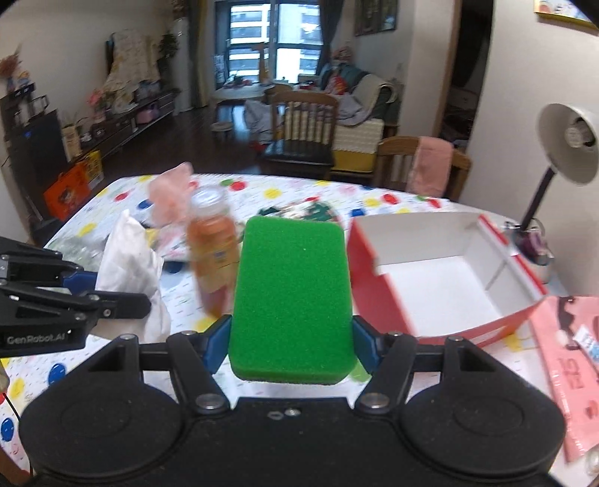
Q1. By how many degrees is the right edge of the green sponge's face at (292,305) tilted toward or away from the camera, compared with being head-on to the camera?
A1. away from the camera by 5 degrees

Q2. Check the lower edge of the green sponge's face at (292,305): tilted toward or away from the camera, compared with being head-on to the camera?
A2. toward the camera

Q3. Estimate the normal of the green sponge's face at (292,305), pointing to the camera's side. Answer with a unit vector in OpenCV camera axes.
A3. x=0.10, y=-0.62, z=-0.78

